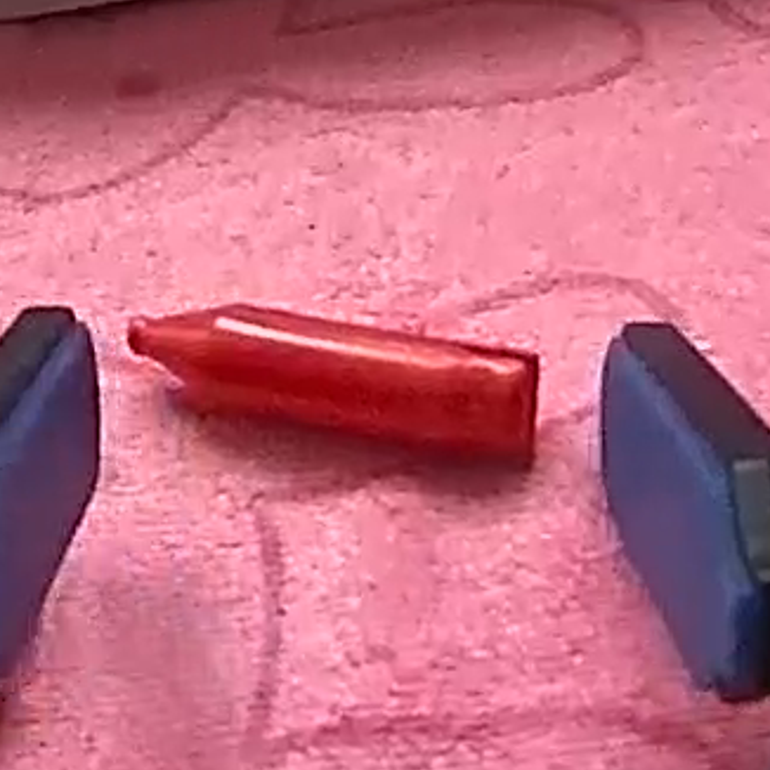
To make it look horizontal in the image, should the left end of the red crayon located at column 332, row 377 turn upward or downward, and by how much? Turn it downward by 10 degrees.
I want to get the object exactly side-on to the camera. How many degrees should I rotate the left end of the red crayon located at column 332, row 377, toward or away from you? Turn it toward me by 23 degrees.
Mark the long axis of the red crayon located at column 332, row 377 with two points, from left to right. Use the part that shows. column 126, row 337 and column 538, row 412
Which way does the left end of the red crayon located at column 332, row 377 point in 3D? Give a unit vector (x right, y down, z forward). x=-0.92, y=-0.17, z=0.36
